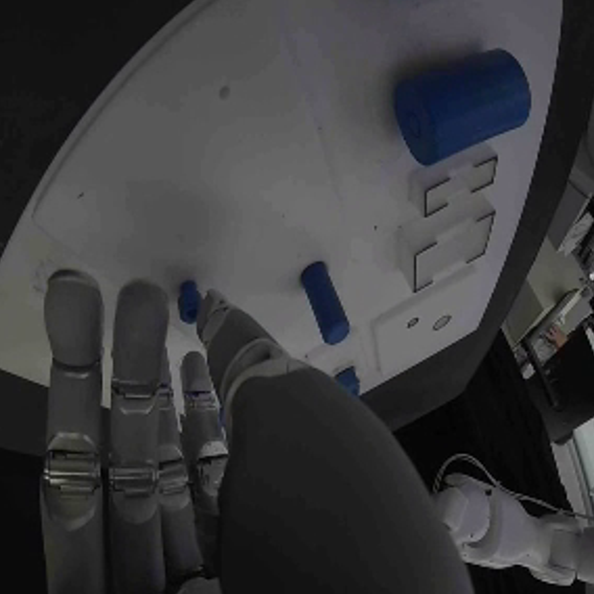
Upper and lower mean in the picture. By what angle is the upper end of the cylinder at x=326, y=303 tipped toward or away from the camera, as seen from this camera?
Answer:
away from the camera by 28°
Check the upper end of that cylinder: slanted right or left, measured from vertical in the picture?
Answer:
left
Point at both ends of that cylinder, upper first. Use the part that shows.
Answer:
x=311, y=265 and x=340, y=341
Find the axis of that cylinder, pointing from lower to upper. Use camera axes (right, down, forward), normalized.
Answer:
[-0.34, -0.79, 0.51]
